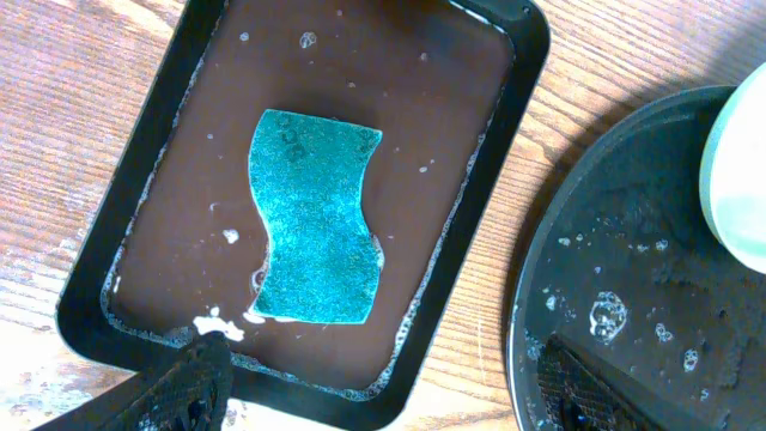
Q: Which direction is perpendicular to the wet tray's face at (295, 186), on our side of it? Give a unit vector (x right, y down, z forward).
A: [0.21, 0.06, -0.98]
